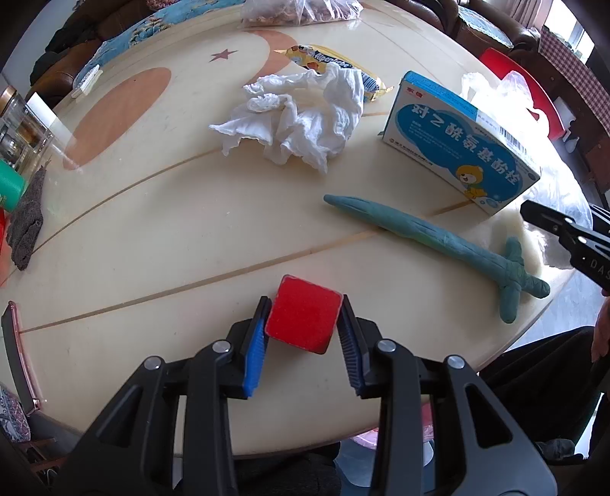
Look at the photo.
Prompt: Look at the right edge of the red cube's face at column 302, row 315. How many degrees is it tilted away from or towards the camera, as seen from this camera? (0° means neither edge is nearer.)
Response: Towards the camera by 2 deg

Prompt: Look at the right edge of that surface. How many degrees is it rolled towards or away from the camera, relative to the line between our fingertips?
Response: Towards the camera by 2 deg

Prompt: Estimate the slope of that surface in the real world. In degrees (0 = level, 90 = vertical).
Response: 1 deg

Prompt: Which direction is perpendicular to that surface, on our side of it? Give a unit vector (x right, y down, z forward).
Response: x=-0.02, y=-0.28, z=-0.96

